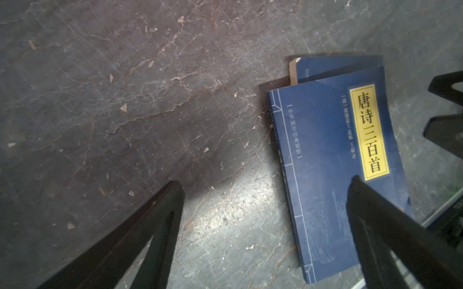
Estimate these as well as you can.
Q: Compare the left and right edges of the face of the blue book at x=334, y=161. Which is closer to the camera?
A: Left.
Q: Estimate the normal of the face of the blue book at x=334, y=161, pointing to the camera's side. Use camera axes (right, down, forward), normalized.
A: [0.17, 0.03, -0.99]
